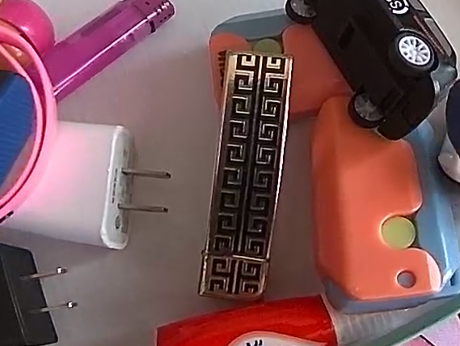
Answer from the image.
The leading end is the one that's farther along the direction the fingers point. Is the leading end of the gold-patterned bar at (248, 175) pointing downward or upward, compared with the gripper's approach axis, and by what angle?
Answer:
55° up
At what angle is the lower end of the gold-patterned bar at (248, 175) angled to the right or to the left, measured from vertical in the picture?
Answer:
8° left
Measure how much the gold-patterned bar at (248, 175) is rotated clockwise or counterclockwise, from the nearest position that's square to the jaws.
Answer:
9° CW
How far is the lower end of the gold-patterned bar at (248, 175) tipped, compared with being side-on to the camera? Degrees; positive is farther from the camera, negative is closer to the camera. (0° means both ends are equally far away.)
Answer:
9
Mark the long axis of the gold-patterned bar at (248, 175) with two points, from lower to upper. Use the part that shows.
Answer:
(231, 299) and (264, 49)
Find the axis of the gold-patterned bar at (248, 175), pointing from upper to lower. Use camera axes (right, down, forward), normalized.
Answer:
(-0.13, 0.98, 0.14)
